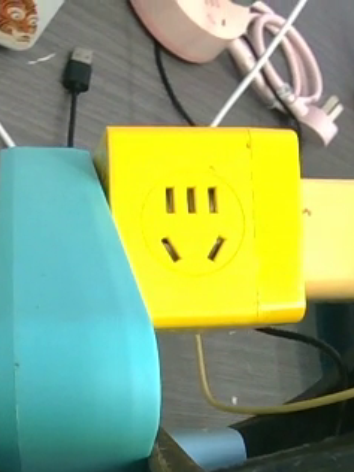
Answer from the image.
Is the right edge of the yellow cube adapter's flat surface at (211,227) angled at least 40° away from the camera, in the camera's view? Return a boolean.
False
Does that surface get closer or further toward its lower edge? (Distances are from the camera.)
Closer.
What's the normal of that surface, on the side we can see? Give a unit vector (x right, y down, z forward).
x=0.29, y=-0.21, z=-0.93
